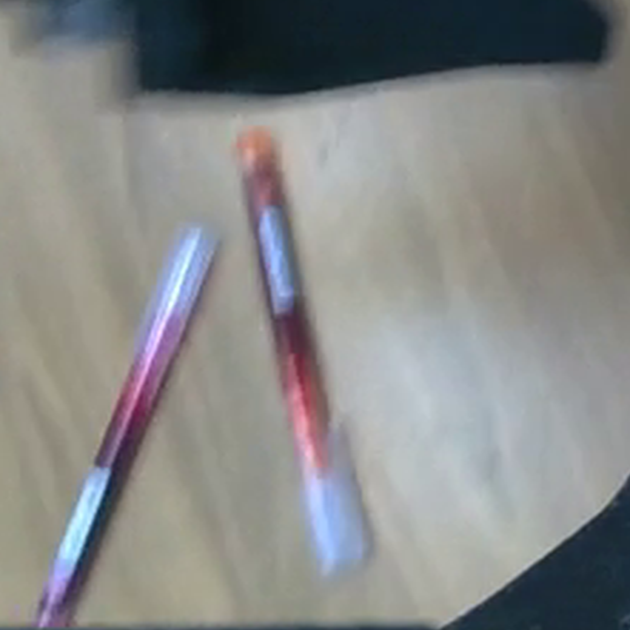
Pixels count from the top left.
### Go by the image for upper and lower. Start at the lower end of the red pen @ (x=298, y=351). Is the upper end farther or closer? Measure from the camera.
Farther.

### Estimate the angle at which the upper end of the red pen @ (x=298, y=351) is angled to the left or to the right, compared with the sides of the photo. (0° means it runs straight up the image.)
12 degrees to the left.

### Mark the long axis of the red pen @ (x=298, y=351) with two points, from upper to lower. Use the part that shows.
(x=250, y=129) and (x=346, y=569)

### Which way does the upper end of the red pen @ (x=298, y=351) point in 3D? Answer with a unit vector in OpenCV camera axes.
x=-0.20, y=-0.96, z=0.22

